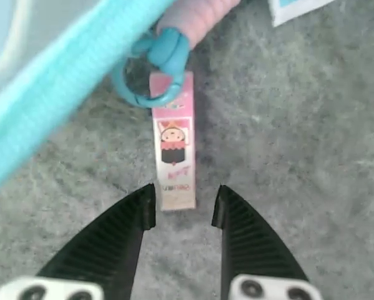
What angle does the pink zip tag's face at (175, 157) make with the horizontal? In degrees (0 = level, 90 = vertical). 0 degrees
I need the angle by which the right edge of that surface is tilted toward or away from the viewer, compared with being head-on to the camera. 3 degrees away from the viewer
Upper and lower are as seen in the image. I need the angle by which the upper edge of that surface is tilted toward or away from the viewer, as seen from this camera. 17 degrees toward the viewer
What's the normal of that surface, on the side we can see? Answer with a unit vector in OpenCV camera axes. (0.09, 0.26, -0.96)
